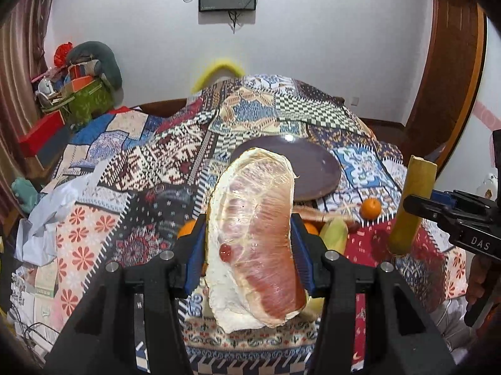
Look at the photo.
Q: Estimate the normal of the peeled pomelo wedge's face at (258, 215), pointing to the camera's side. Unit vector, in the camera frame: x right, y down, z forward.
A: (0.19, -0.49, -0.85)
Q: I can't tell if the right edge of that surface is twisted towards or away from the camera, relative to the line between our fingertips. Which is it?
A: Away from the camera.
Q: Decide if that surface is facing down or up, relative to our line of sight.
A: Up.
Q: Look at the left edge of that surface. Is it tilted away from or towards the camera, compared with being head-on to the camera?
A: Towards the camera.
